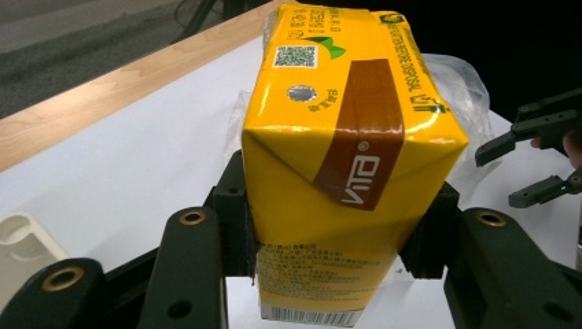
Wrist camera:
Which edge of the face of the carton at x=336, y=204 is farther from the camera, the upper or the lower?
The lower edge

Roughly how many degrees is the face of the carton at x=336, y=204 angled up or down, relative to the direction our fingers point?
22° down

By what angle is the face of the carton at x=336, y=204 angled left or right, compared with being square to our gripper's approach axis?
3° left

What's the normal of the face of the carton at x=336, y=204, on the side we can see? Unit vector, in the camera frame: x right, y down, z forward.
x=-0.05, y=0.64, z=-0.77

